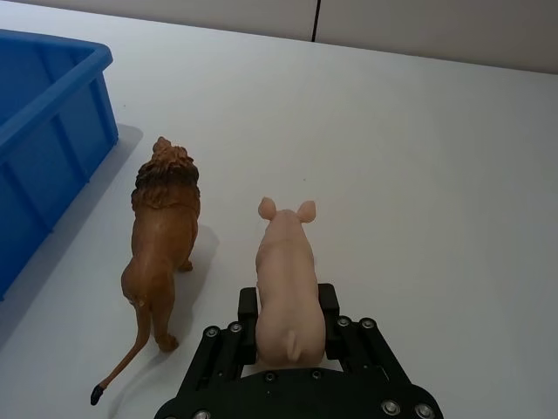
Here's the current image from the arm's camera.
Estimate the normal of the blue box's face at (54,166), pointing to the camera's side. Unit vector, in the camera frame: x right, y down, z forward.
(0.98, 0.18, 0.07)
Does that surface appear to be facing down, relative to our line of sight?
Yes.
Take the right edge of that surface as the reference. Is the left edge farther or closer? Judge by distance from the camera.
Closer.
